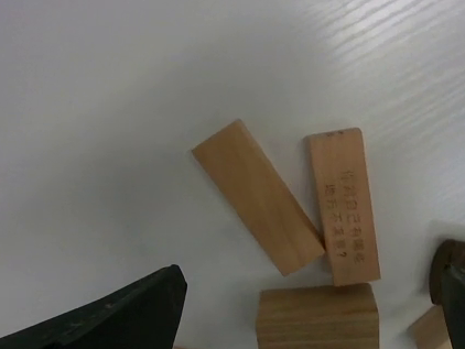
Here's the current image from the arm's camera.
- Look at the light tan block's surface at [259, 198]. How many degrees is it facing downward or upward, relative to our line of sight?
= 17° down.
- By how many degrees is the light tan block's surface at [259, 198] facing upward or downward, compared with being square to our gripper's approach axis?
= 30° up.
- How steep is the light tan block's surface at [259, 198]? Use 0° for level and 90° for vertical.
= 1°.
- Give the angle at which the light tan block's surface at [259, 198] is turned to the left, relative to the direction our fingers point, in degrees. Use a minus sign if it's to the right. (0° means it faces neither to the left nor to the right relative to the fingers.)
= -4
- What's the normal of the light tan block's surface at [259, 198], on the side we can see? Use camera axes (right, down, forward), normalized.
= [-0.14, 0.24, -0.96]
